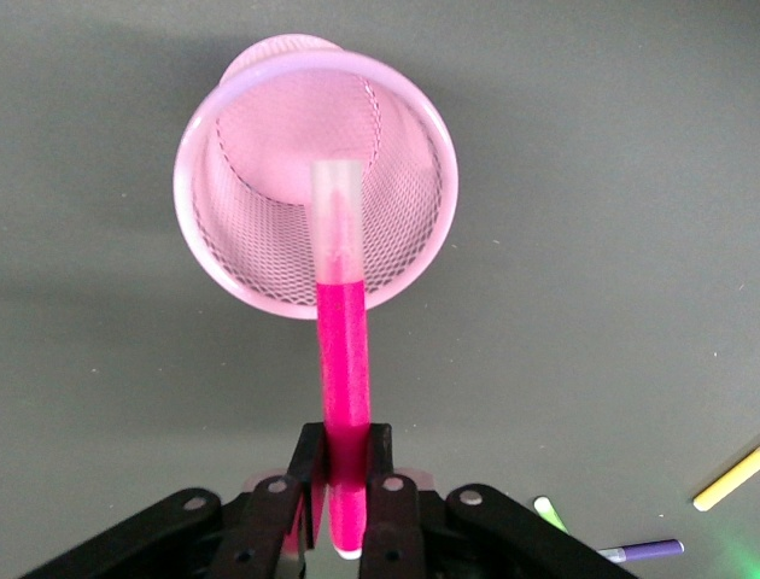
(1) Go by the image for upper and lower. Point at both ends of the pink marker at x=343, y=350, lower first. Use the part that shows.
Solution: x=353, y=558 and x=334, y=160
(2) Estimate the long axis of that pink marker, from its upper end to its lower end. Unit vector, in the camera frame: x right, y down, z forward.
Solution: x=0.03, y=0.99, z=0.14
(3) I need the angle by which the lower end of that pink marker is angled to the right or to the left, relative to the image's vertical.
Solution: right by 3°
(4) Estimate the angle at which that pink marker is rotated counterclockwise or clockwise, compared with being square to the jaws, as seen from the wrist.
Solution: CCW by 1°
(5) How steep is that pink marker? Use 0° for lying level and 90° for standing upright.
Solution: 25°
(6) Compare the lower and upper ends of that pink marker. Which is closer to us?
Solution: upper
